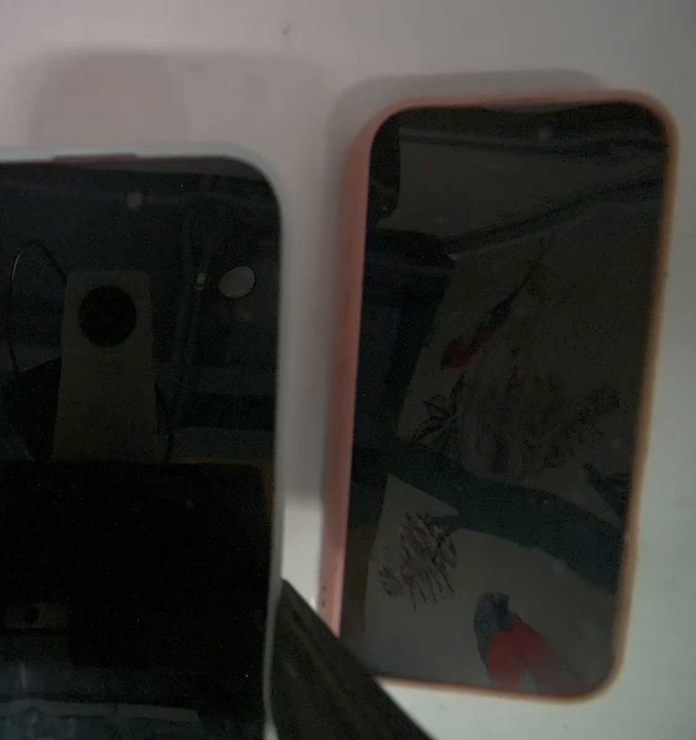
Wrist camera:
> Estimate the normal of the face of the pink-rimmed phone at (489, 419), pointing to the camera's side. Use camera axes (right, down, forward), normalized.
(0.40, 0.09, -0.91)
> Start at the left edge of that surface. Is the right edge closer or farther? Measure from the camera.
farther
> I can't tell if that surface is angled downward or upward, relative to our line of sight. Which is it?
down
